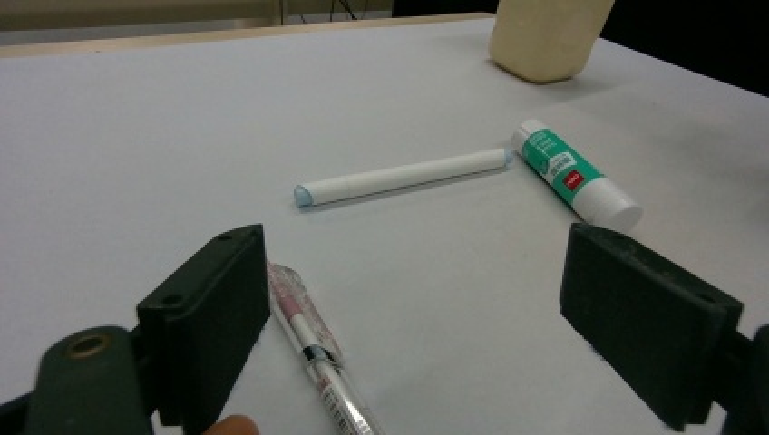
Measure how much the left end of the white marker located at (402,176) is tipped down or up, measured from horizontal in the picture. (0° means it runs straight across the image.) Down by 11°.
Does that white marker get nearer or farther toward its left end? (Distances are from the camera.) Nearer.
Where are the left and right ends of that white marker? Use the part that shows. (294,197) and (513,156)
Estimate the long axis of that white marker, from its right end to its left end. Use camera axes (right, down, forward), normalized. [-0.90, 0.21, -0.39]
